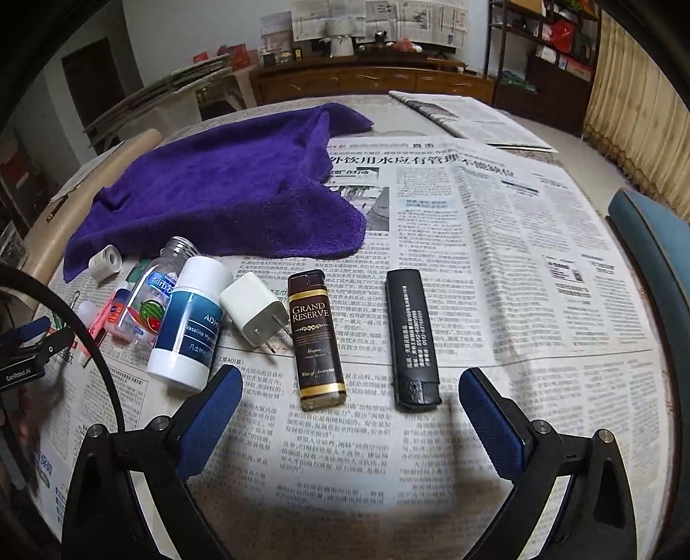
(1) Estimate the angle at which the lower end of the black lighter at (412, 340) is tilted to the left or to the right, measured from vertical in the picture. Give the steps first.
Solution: Ends: lower (415, 412); upper (406, 268)
Result: 4 degrees to the right
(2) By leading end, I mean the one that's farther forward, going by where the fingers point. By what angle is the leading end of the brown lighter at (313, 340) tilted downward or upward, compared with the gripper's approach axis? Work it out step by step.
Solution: Ends: upper (303, 271); lower (325, 408)
Axis, lower to upper (right, down, forward): (-0.19, -0.78, 0.59)
Fingers: (0.02, -0.20, 0.98)
Result: 41 degrees upward
